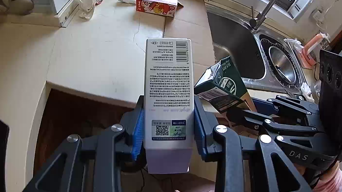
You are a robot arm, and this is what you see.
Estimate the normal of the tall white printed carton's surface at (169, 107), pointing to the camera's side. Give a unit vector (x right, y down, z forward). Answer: x=0.05, y=-0.14, z=-0.99
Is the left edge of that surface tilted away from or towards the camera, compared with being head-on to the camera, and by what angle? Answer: 3° towards the camera
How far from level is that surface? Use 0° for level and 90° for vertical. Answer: 19°
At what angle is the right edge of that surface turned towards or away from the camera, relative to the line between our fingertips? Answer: 0°
